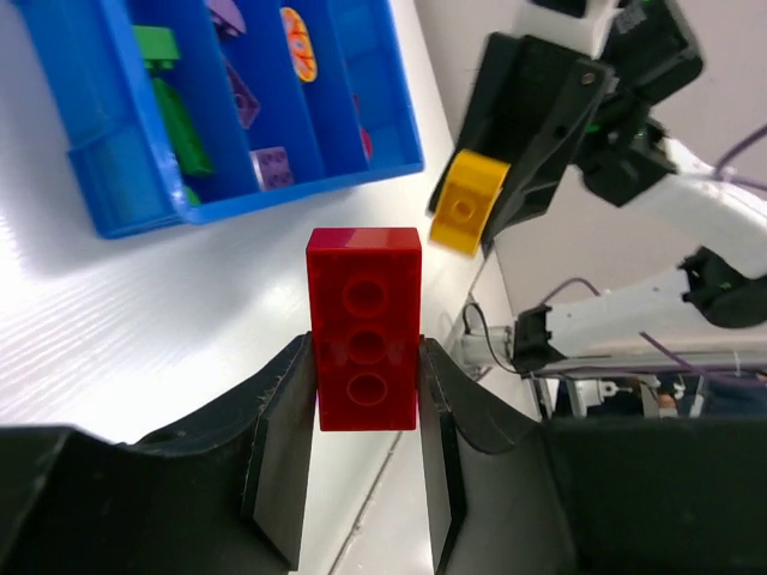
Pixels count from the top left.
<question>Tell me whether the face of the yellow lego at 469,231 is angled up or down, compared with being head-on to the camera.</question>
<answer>down</answer>
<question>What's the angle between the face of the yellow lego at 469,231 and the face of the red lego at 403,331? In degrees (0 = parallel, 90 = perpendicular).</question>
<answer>28°</answer>
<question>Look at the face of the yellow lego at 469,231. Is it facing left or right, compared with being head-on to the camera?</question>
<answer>left</answer>
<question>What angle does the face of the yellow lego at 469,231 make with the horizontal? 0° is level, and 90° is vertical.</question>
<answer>88°</answer>
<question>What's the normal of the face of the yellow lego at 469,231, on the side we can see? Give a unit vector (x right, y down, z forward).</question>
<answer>(-0.44, 0.42, -0.79)</answer>
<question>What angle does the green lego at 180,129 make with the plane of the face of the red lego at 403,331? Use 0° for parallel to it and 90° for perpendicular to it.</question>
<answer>18°</answer>
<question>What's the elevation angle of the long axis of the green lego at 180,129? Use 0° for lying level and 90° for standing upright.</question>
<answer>8°</answer>
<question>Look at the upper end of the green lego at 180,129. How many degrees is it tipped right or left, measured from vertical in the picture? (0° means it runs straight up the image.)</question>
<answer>left by 22°</answer>
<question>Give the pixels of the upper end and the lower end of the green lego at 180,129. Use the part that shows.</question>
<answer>159,76 and 200,178</answer>
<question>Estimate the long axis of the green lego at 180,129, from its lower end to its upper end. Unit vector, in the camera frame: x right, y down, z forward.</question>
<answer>(-0.35, -0.93, -0.11)</answer>
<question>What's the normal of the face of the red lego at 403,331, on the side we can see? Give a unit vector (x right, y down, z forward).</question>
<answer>(0.02, 0.42, -0.91)</answer>
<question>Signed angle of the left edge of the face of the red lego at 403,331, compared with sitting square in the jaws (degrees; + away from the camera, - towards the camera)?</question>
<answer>-1</answer>
